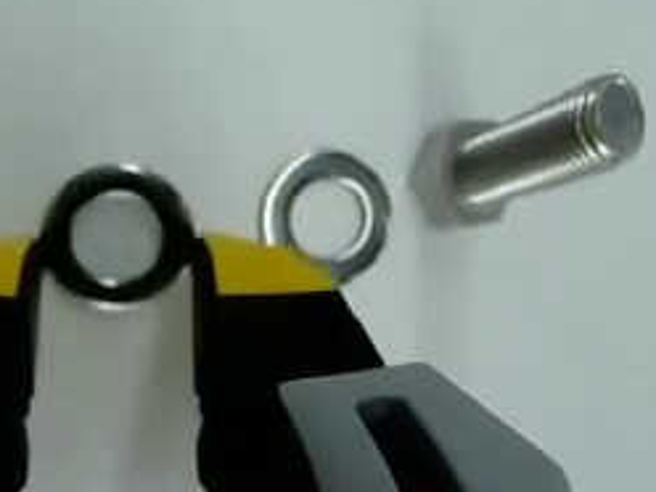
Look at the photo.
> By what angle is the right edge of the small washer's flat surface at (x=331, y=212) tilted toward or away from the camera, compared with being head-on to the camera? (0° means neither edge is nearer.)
Away by 20°
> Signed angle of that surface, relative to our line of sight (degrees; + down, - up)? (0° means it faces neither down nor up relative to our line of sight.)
-5
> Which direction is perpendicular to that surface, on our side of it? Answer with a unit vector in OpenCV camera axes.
[0.34, -0.02, -0.94]
